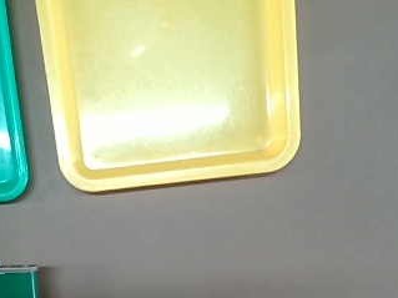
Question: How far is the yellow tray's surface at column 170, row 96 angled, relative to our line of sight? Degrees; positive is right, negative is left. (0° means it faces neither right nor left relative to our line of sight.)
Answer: 2

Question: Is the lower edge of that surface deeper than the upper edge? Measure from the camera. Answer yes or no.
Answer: No

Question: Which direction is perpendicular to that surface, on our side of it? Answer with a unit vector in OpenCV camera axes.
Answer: x=0.10, y=-0.08, z=-0.99

